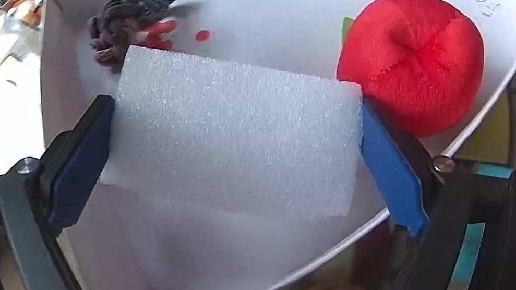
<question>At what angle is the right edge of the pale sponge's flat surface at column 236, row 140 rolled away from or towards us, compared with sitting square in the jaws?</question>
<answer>1° towards us</answer>
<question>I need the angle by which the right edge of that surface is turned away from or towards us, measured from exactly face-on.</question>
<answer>0°</answer>
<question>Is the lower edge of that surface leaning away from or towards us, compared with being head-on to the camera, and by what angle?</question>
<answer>1° away from us</answer>
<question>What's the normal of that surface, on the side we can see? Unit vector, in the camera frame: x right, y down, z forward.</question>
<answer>[0.06, 0.04, -1.00]</answer>
